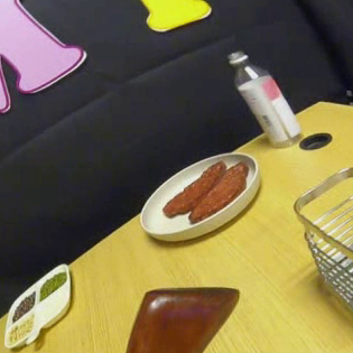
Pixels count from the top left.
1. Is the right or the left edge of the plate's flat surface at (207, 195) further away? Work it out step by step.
Normal (right, down, forward): x=-0.58, y=-0.72, z=-0.37
Result: Left.
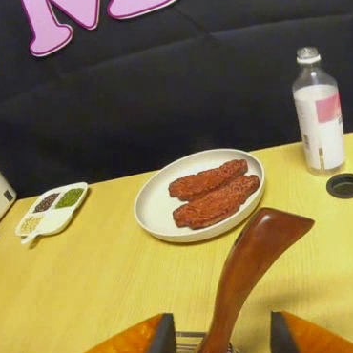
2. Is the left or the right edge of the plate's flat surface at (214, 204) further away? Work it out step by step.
Normal (right, down, forward): x=-0.47, y=-0.74, z=-0.49
Result: Left.
